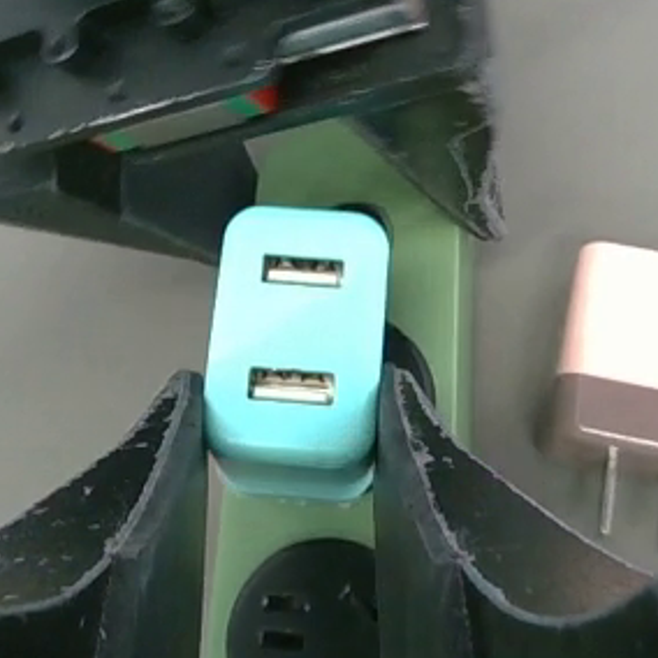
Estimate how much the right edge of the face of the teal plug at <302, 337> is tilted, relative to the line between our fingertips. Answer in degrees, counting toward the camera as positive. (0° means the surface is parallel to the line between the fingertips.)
-2
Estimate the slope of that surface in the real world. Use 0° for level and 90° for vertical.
9 deg
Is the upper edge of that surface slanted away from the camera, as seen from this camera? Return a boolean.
true
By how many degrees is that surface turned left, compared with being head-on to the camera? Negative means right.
-2
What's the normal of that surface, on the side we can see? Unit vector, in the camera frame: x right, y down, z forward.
[0.06, -0.27, -0.96]
